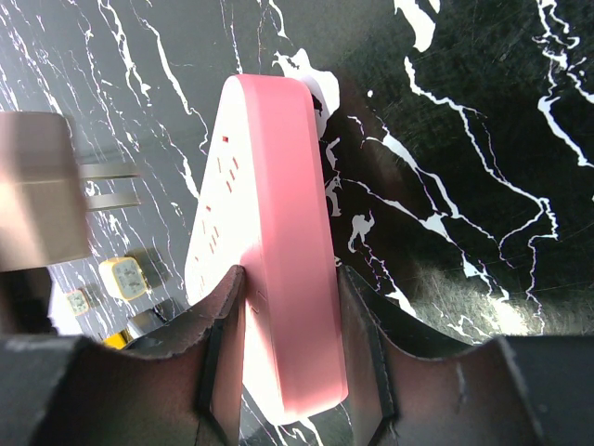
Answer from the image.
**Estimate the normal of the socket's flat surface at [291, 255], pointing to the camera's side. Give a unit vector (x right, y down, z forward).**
(0.25, -0.04, -0.97)

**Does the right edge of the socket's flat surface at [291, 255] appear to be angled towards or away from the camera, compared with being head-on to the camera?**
Away from the camera.

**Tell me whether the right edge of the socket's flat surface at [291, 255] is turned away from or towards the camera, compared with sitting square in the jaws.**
Away from the camera.

